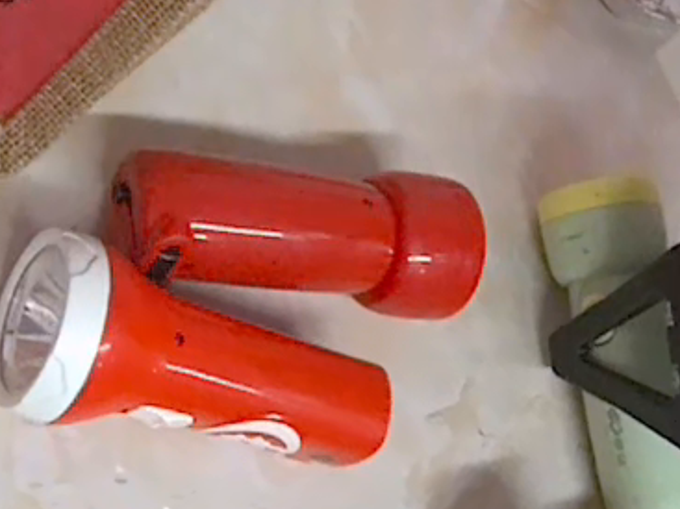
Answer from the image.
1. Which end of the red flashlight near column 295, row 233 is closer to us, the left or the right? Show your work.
Ends: right column 484, row 261; left column 108, row 205
Axis, left to right (right, down, forward): x=0.83, y=0.11, z=0.55
Result: the left end
